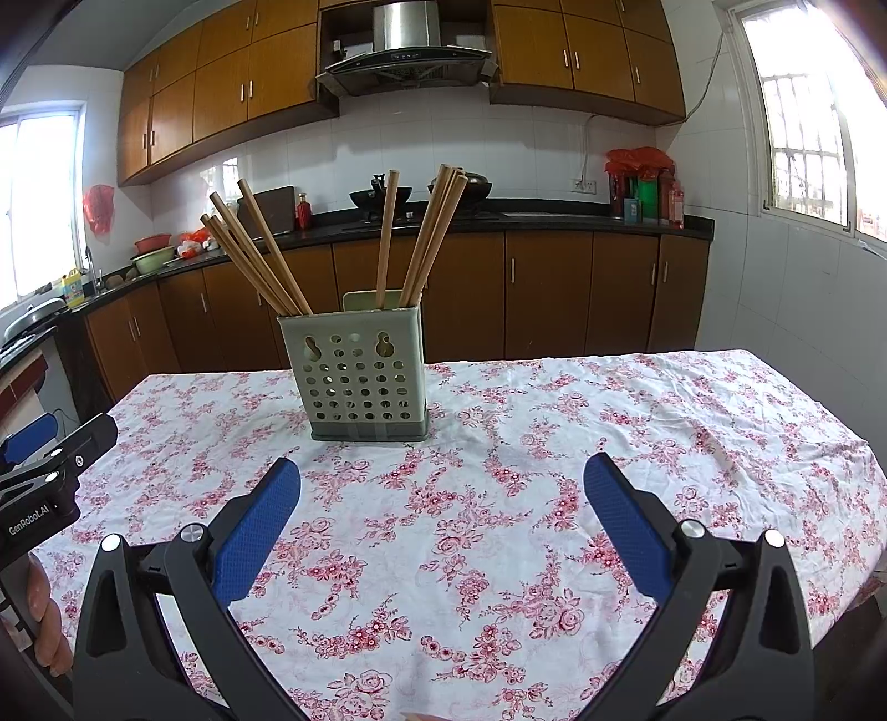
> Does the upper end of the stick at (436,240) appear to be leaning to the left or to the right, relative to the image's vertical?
right
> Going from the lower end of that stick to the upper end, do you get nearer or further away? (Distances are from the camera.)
nearer
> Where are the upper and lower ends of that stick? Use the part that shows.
(462,174) and (411,306)
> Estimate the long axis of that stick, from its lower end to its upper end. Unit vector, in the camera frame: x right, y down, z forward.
x=0.33, y=-0.68, z=-0.66
